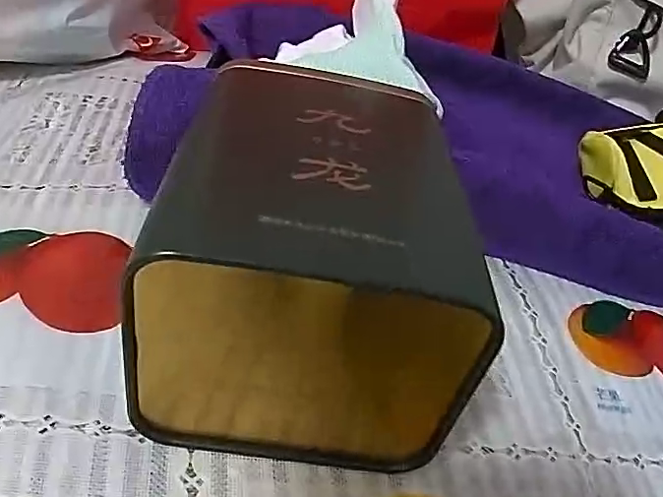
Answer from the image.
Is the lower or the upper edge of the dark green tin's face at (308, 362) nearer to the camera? Upper
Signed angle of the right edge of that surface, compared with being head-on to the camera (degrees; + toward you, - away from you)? 2
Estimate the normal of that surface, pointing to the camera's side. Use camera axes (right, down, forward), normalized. [0.00, 0.59, -0.81]
